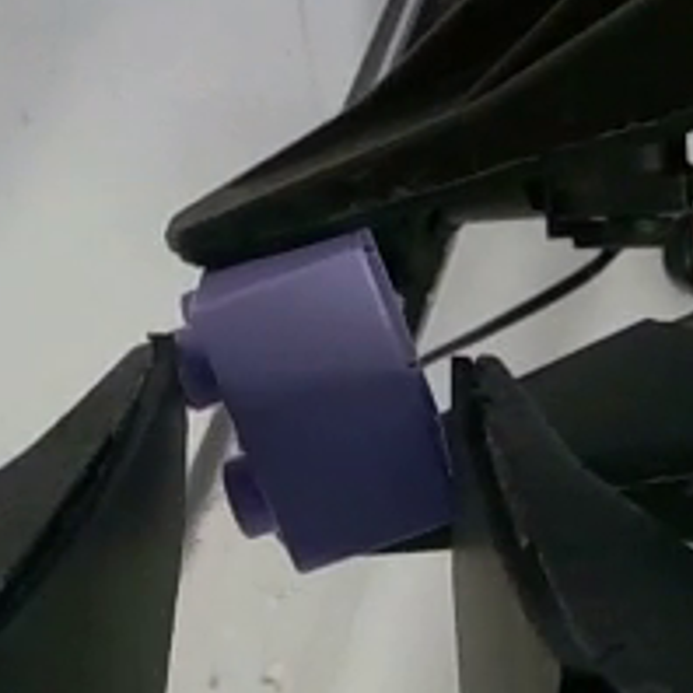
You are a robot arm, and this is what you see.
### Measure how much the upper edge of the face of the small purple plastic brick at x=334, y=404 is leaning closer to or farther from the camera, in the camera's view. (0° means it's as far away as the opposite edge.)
Closer by 22 degrees

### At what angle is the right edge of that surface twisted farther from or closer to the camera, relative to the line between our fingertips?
Farther by 1 degree

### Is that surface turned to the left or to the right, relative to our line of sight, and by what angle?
Left by 1 degree

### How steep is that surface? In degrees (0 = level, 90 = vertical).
63 degrees

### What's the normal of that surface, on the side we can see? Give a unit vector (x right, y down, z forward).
x=-0.01, y=0.34, z=-0.94

